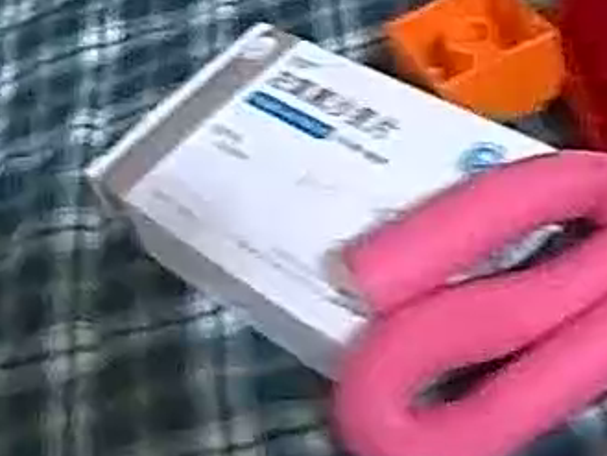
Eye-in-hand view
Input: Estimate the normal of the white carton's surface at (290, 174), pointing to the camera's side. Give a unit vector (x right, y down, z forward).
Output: (-0.32, -0.65, -0.69)
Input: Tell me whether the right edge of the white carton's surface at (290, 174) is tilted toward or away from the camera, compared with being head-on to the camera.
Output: Toward.
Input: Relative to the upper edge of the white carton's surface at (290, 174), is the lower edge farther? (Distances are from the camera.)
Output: No.
